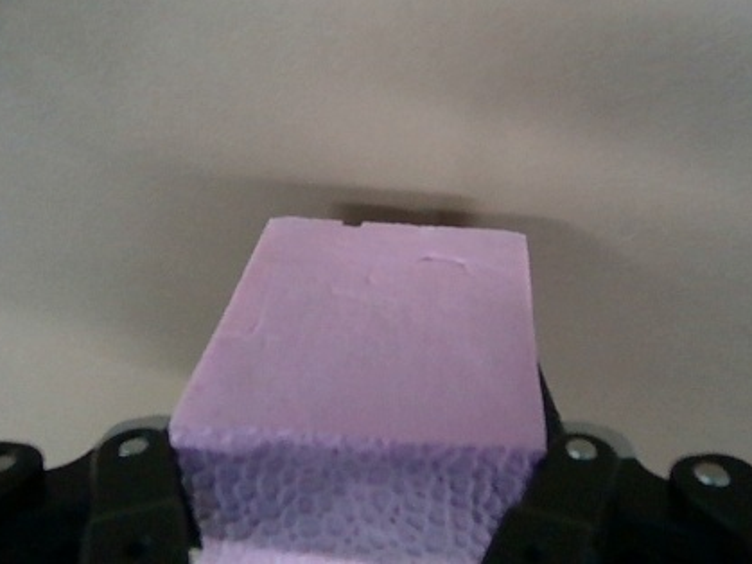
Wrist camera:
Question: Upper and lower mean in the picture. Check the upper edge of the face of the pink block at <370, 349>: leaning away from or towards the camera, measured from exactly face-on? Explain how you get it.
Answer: Normal (right, down, forward): (0.01, -0.81, -0.59)
Result: away

